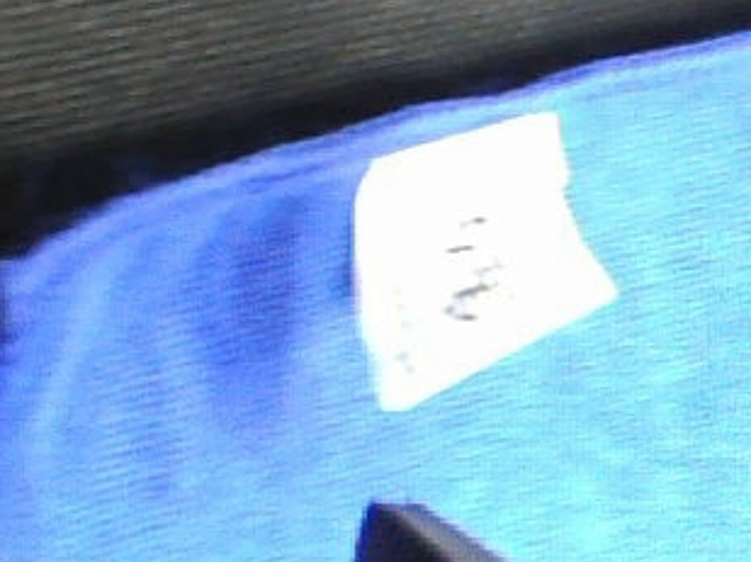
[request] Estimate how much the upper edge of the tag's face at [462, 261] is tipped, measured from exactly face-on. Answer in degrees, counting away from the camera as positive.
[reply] -17
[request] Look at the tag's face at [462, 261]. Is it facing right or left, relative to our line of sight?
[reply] Right.
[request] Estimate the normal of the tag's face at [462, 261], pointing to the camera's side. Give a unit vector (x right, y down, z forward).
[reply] x=0.58, y=0.24, z=-0.78
